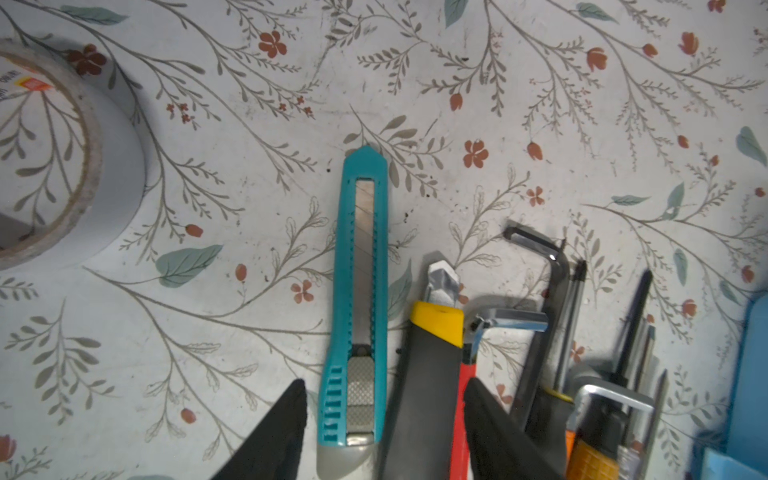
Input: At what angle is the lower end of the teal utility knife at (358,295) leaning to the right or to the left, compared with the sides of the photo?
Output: 3 deg left.
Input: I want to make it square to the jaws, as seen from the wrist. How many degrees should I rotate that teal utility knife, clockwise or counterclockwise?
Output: Turn it 4 deg CCW.
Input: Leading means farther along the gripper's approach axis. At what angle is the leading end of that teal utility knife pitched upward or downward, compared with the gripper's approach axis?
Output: 60 deg up.
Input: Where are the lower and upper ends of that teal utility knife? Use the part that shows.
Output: (349,479) and (366,146)
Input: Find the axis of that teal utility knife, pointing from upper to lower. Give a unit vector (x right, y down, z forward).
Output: x=-0.05, y=1.00, z=-0.07
